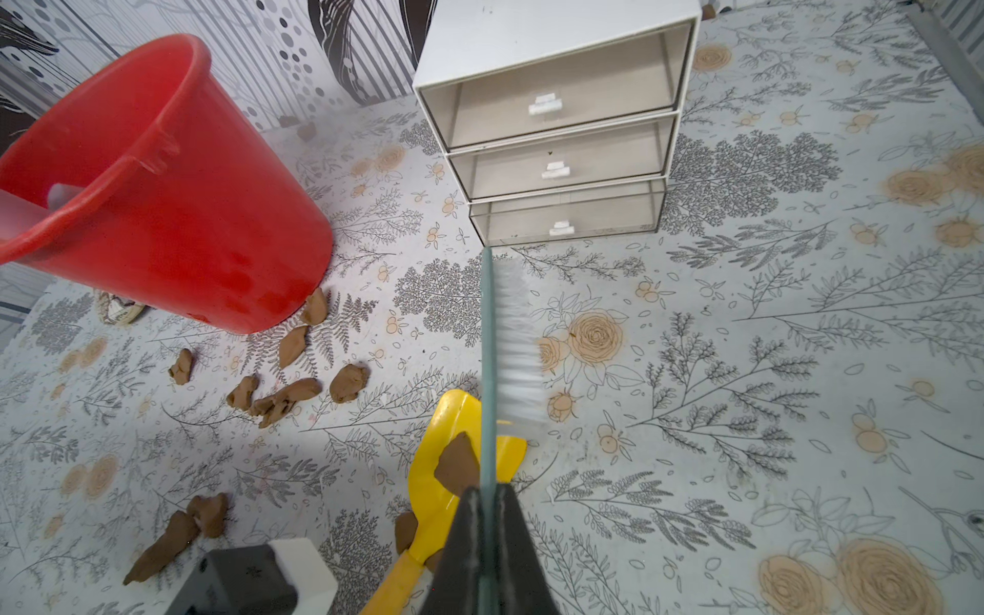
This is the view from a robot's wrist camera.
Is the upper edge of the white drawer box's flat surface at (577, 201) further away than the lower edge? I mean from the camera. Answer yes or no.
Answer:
No.
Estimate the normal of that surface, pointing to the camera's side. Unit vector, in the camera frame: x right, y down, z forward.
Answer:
x=-0.17, y=0.81, z=-0.56
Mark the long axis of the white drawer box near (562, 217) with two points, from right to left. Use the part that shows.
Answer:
(665, 203) and (471, 230)
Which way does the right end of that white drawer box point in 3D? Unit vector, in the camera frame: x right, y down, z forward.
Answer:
x=0.94, y=-0.05, z=-0.34
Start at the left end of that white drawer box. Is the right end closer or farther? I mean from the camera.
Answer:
Closer.
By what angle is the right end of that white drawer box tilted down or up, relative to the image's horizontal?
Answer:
8 deg up.
